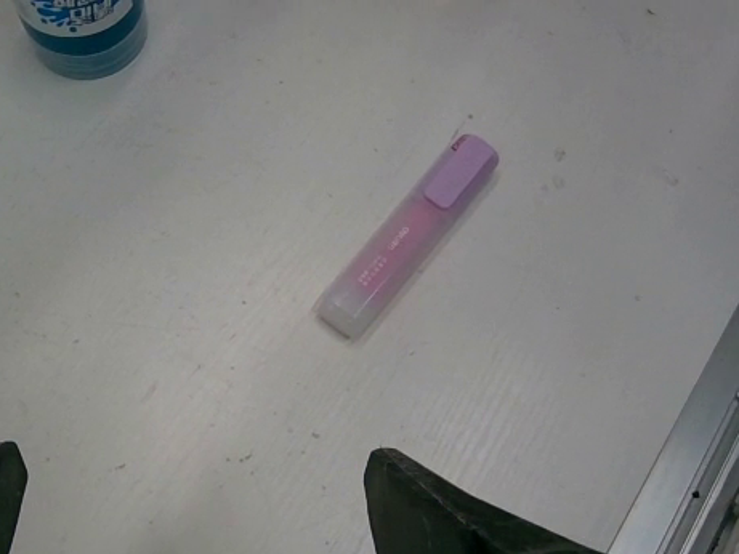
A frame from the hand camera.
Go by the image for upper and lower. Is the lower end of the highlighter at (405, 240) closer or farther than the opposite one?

Closer

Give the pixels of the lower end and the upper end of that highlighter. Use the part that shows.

(332, 327) and (487, 143)

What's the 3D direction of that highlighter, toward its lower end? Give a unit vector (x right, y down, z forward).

x=-0.61, y=0.73, z=-0.31

